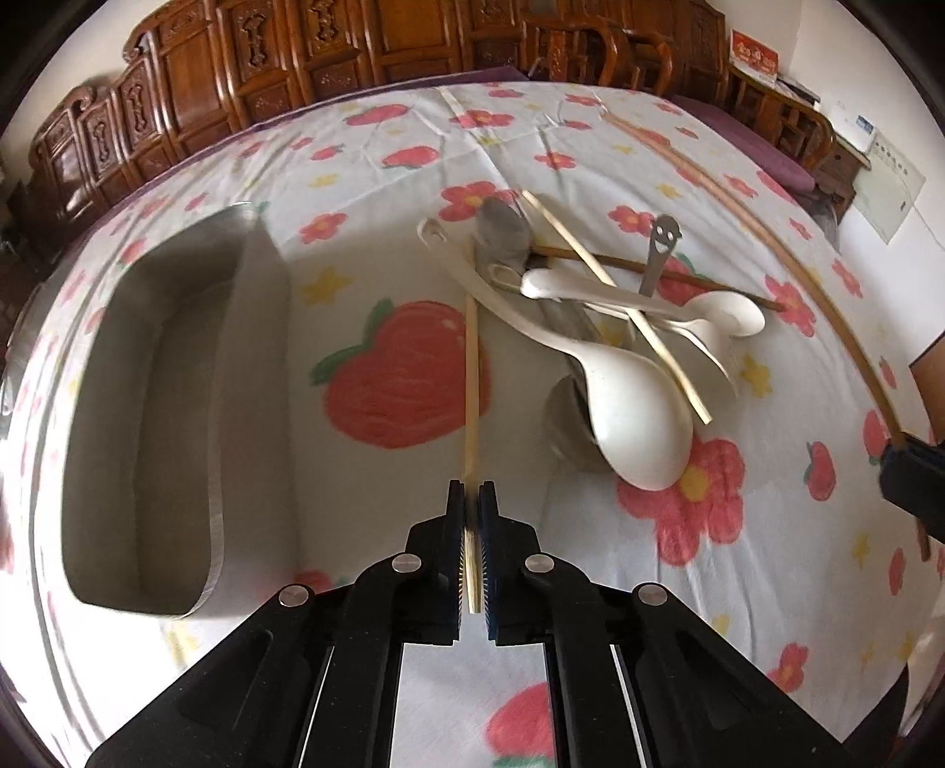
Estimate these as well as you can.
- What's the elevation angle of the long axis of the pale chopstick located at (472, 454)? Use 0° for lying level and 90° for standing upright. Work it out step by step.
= Ends: lower (473, 613); upper (471, 294)
Axis, upper to lower (right, down, forward): x=0.01, y=0.83, z=-0.56
Up: x=-0.03, y=-0.48, z=-0.88
Result: 6°
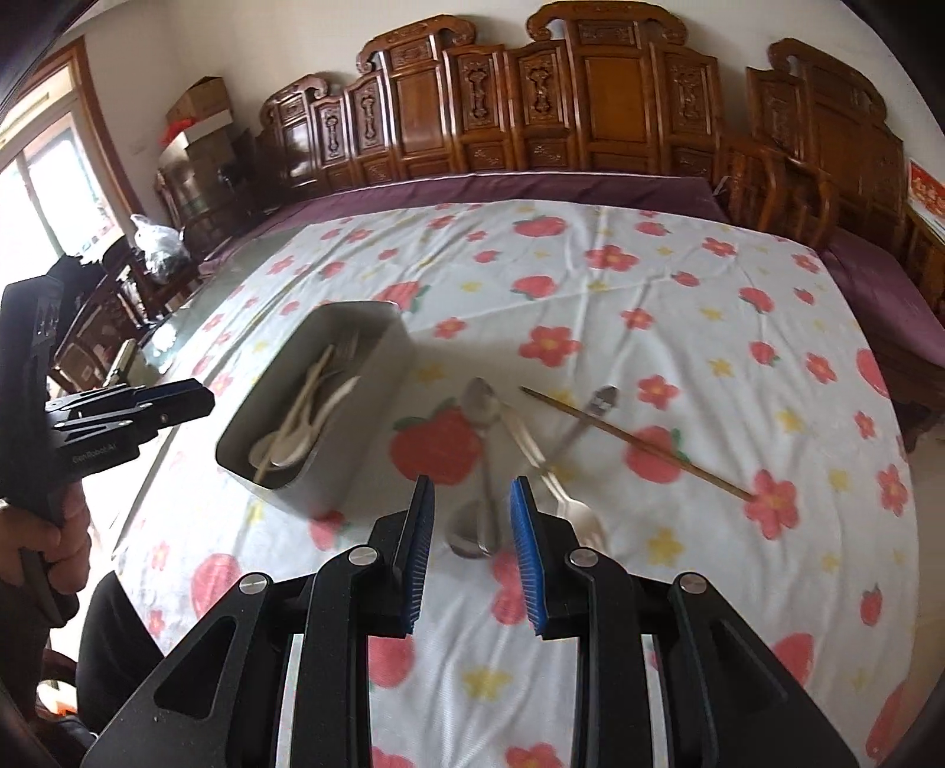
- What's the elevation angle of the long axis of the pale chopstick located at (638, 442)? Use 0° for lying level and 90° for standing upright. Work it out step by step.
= Ends: right (753, 500); left (520, 387)
Axis, left to right (right, down, forward): x=0.76, y=0.37, z=-0.54
Up: x=-0.19, y=-0.65, z=-0.73
Result: 0°
